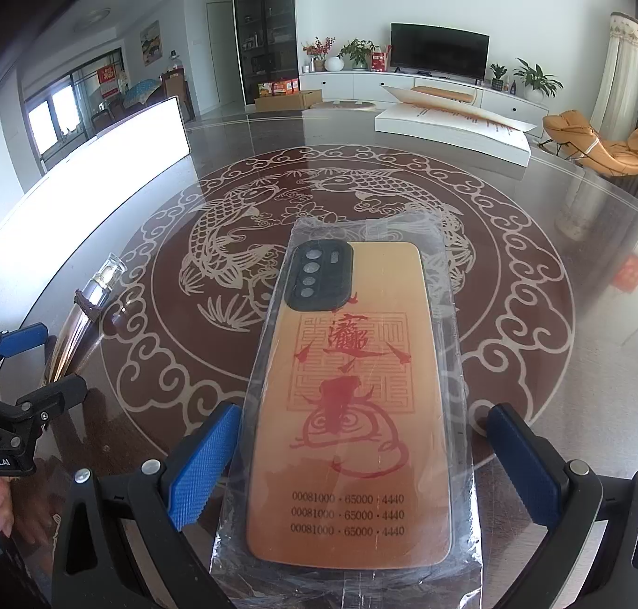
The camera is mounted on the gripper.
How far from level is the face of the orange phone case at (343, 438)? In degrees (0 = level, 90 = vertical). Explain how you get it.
Normal (right, down, forward): [-0.12, -0.65, -0.75]
Up: [-0.12, -0.64, -0.76]
Result: 1 deg.
